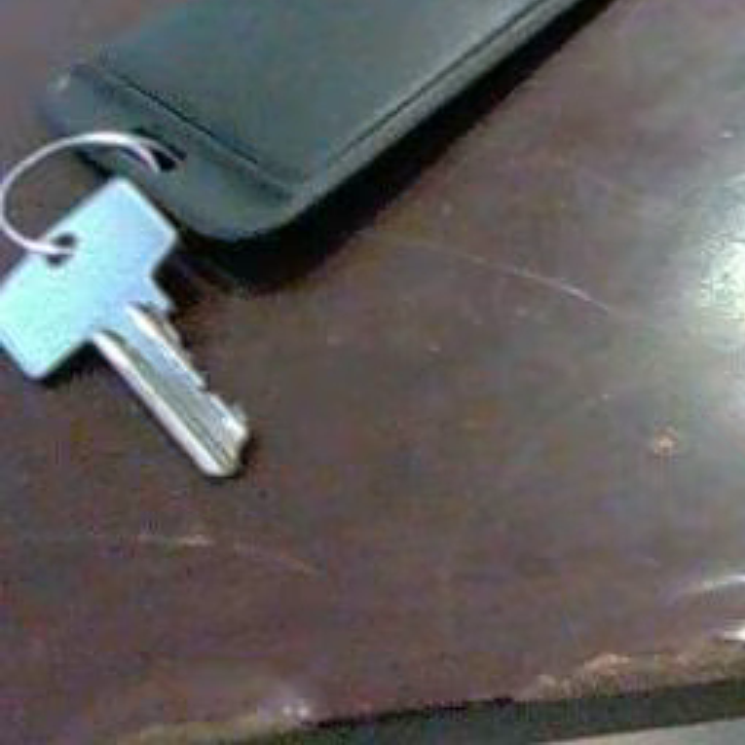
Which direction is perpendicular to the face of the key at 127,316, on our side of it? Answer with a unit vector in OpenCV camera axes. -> [-0.36, -0.46, -0.81]
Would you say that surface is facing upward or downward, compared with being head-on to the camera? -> Up.
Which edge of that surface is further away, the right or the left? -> Left.
